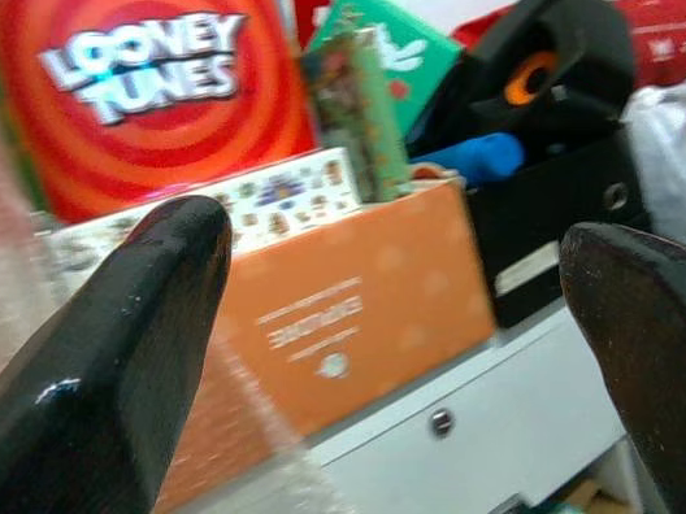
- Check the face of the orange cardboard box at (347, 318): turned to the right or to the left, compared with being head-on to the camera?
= to the right
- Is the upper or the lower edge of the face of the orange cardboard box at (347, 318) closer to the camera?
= the upper edge
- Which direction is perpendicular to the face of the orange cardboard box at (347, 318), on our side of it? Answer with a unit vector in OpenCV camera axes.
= (0.39, 0.10, -0.92)
